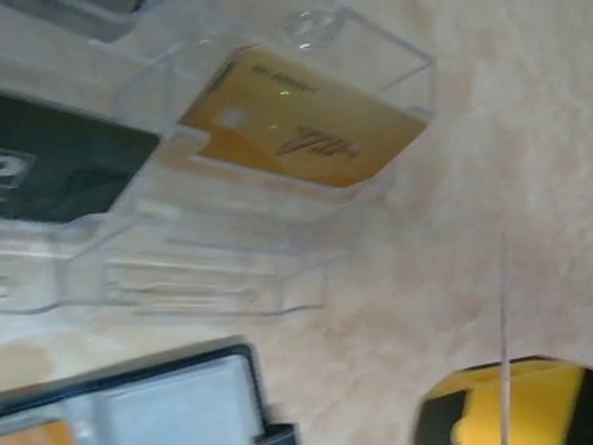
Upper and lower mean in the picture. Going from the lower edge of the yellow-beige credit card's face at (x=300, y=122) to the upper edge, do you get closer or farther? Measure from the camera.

closer

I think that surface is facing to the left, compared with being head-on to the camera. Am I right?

no

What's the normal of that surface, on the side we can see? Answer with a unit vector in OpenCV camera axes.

(0.32, 0.80, -0.51)

